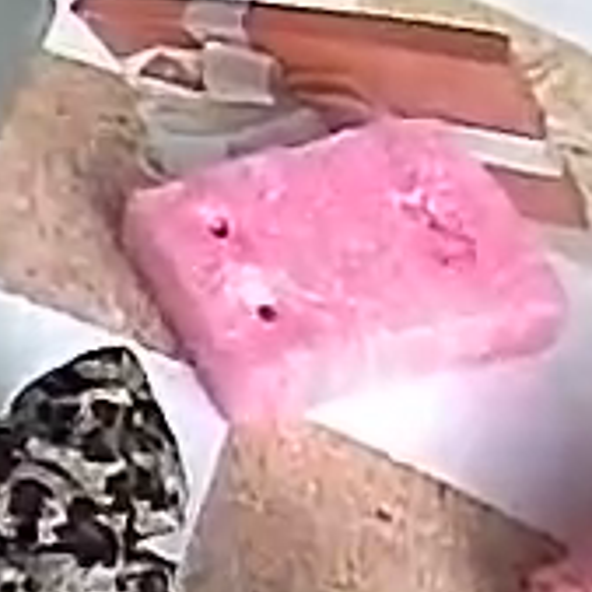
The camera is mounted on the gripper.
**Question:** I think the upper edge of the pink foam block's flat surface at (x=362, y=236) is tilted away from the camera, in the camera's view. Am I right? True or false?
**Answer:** true

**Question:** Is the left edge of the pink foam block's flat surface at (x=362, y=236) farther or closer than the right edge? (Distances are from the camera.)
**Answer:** closer

